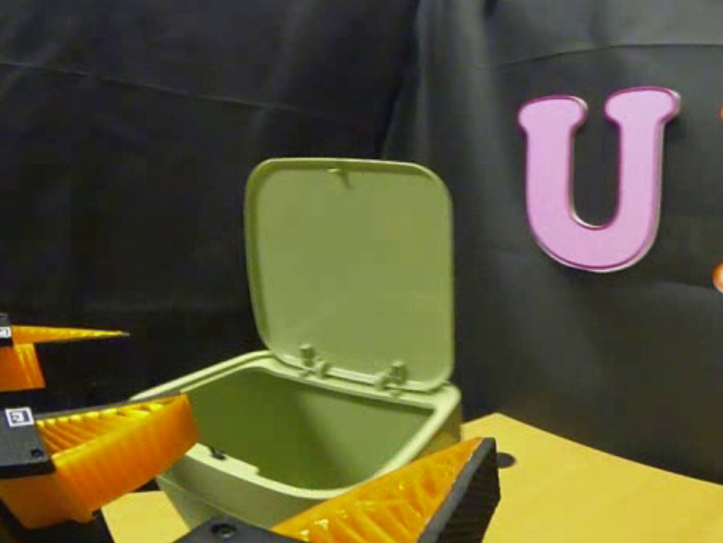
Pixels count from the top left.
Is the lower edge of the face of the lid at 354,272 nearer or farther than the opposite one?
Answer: Farther.
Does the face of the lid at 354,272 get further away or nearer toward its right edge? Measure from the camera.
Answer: Nearer.
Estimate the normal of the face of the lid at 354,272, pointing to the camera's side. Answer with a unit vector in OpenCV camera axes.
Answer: x=-0.48, y=0.17, z=-0.86
